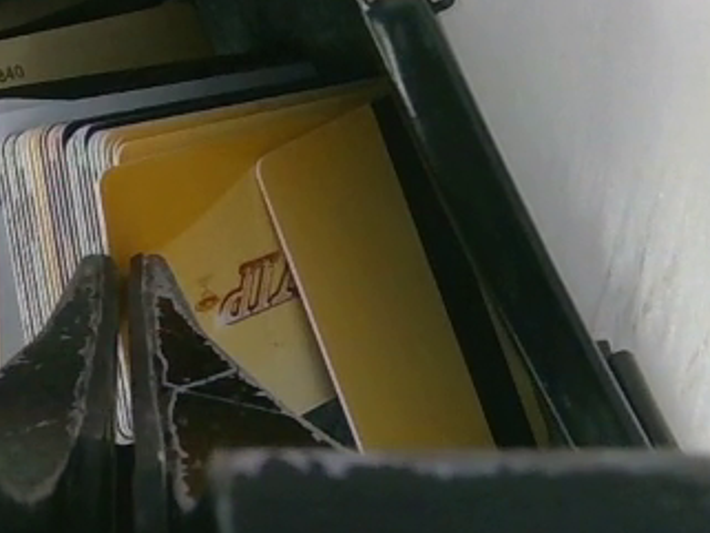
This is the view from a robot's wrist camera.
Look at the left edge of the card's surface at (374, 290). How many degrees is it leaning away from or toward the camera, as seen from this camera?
46 degrees toward
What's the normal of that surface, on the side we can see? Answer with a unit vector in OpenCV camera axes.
(0.70, -0.11, -0.71)
